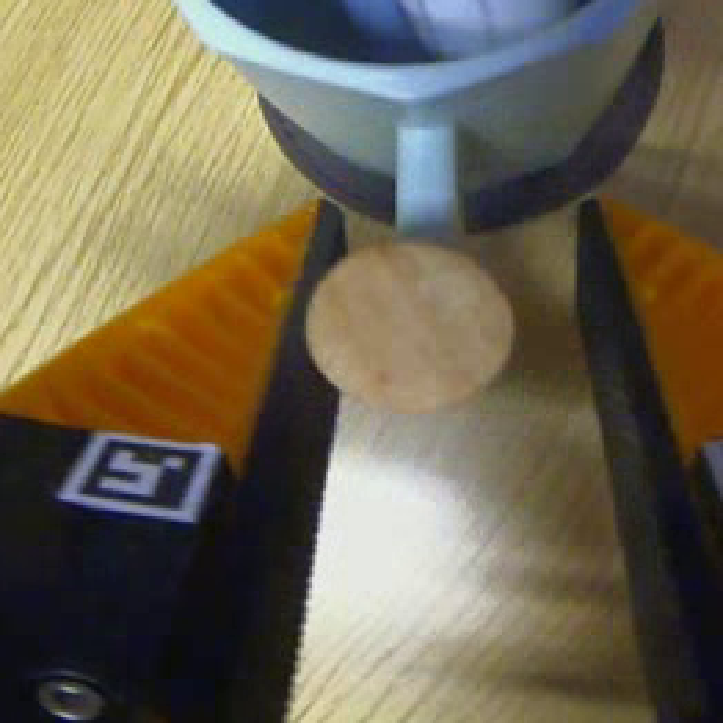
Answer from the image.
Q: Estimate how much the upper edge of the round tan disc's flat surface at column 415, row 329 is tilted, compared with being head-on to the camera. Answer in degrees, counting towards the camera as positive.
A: 5
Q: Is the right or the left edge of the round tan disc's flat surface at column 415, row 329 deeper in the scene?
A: The left edge.
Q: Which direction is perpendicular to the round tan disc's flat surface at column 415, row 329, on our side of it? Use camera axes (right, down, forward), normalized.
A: x=-0.25, y=0.13, z=-0.96
